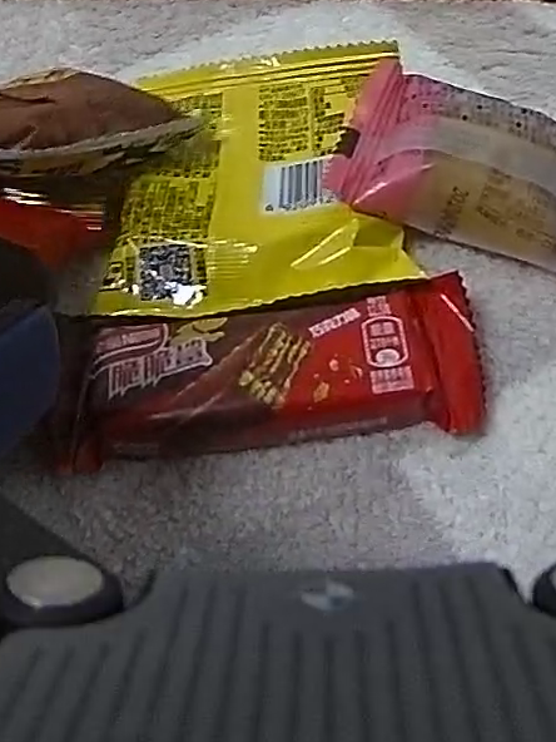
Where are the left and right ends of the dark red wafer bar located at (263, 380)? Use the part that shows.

(47, 402) and (478, 348)

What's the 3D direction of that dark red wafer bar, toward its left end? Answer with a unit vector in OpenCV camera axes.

[-0.99, 0.13, 0.04]

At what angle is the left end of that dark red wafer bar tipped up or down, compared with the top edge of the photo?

down by 7°

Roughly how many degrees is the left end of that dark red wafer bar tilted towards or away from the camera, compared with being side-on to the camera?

away by 3°

